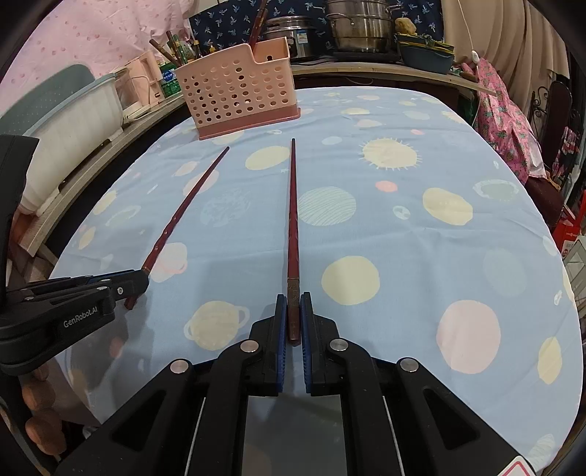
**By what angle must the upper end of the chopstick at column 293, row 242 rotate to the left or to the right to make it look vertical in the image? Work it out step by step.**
Ends: upper column 293, row 138; lower column 293, row 345
Result: 0 degrees

